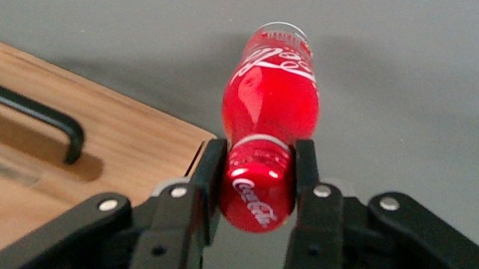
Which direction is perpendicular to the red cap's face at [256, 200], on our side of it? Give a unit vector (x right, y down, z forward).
x=-0.05, y=0.55, z=-0.83
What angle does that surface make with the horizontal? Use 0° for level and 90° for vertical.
7°
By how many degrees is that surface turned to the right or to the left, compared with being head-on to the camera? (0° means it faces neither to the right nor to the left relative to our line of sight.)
1° left
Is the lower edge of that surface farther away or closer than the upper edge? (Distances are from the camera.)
farther away
